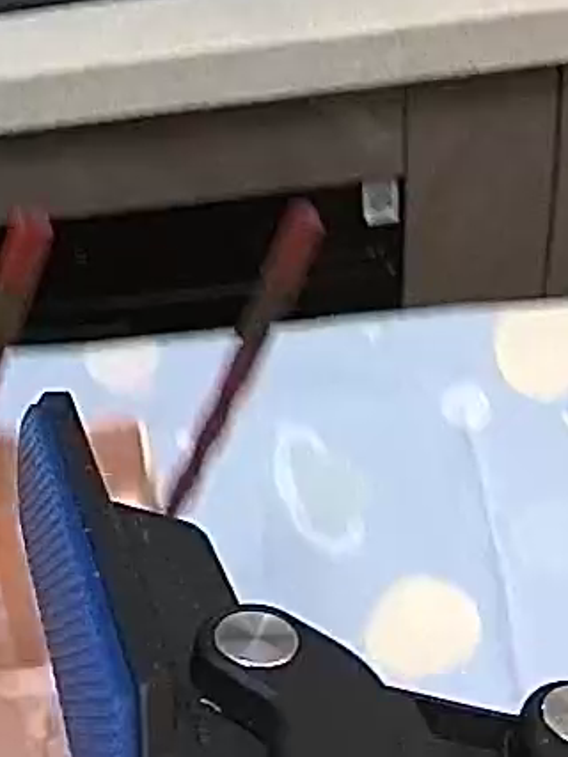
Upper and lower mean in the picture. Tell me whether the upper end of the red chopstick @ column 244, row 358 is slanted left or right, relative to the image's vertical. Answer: right
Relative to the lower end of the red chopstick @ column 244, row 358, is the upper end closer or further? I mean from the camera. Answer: closer
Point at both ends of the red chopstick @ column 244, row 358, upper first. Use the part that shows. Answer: column 315, row 203 and column 167, row 511
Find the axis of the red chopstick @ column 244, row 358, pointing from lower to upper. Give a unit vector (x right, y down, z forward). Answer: [0.42, -0.85, -0.31]
